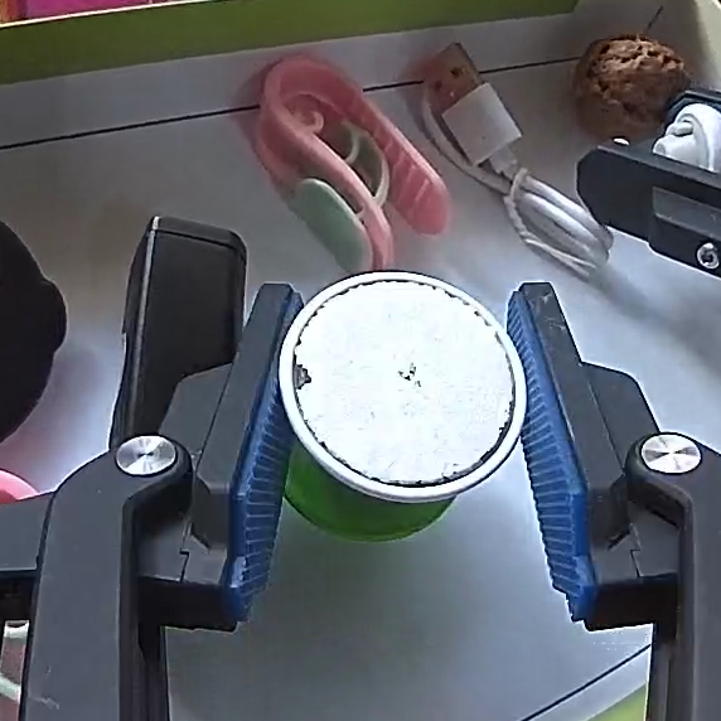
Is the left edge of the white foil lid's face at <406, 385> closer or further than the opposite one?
closer
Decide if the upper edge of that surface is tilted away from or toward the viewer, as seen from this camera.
away
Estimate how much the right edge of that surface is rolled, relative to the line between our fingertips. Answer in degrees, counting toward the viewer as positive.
-9
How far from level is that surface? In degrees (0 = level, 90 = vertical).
6°
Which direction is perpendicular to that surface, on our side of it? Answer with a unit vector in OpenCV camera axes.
x=0.13, y=-0.41, z=-0.90
